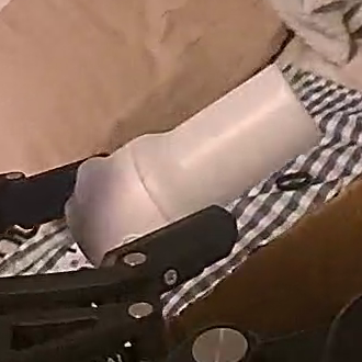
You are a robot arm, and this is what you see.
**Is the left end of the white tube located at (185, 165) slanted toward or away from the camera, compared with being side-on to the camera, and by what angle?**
Away by 9 deg

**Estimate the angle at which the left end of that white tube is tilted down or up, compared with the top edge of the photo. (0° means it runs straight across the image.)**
Down by 29 deg

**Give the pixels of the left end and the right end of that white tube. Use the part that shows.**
(70, 229) and (303, 101)

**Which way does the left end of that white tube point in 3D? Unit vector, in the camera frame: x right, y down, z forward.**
(-0.86, 0.48, 0.16)

